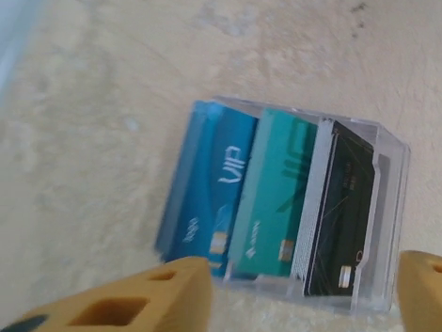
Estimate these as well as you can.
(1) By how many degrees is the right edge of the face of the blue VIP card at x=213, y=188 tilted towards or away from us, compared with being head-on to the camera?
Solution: 16° away from us.
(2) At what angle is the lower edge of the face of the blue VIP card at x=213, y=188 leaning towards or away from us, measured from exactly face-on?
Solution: 0°.
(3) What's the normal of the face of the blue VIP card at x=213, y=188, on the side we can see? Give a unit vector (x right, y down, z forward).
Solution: x=0.29, y=-0.06, z=-0.95
